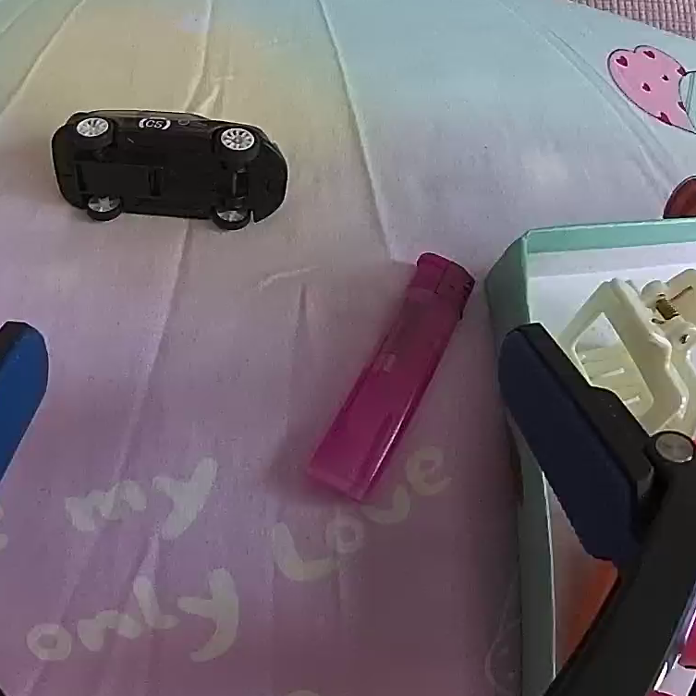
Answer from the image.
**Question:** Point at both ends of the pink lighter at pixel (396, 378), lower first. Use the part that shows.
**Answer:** (331, 491) and (454, 262)

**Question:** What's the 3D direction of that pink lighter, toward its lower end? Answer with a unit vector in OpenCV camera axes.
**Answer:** [-0.47, 0.82, -0.32]

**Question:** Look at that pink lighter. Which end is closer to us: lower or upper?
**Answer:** Lower

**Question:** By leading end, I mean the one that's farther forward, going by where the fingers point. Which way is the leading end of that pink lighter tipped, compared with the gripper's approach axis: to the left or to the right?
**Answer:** Right

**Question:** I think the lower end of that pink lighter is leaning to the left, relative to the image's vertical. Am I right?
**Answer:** Yes

